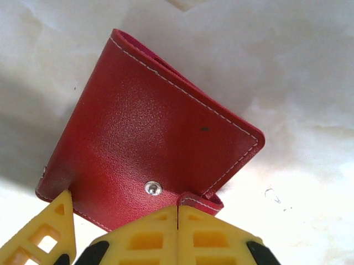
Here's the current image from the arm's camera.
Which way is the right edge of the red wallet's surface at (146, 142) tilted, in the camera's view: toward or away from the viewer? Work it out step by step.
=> Normal (right, down, forward): [-0.14, 0.42, -0.90]
Result: Toward
